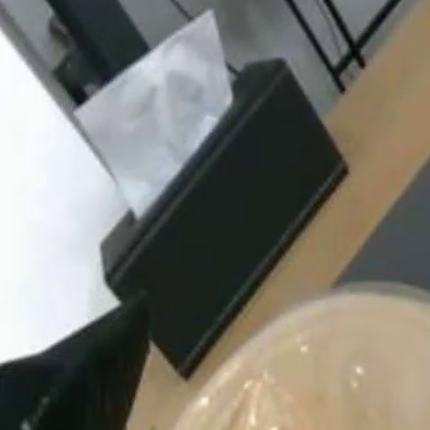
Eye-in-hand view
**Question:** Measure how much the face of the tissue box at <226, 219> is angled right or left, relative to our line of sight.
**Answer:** 11° right

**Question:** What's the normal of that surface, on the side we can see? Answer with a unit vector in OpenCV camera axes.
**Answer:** (0.17, 0.11, -0.98)

